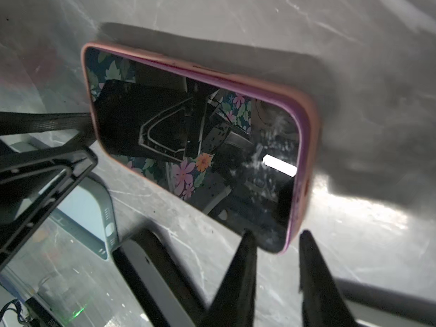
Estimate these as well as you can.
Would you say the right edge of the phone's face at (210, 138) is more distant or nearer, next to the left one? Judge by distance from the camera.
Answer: nearer
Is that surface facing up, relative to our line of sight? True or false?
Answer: false
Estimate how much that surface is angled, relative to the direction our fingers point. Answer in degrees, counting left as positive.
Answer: 27
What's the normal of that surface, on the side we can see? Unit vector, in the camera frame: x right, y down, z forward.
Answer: x=-0.62, y=0.38, z=-0.69
